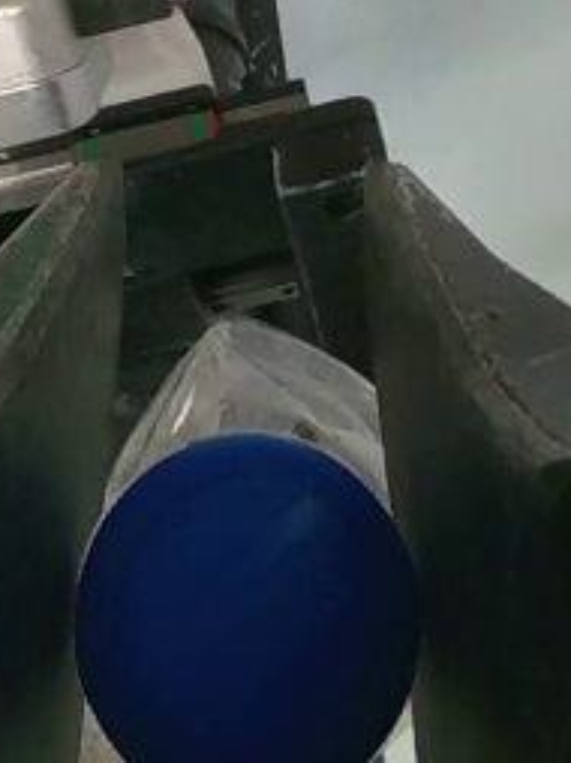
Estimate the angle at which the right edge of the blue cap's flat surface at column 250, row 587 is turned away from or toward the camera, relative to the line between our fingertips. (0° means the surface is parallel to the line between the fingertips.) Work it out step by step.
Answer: Normal (right, down, forward): x=-0.02, y=-0.18, z=-0.98
Line between the fingertips: x=1.00, y=-0.01, z=0.01
Result: Toward by 2°
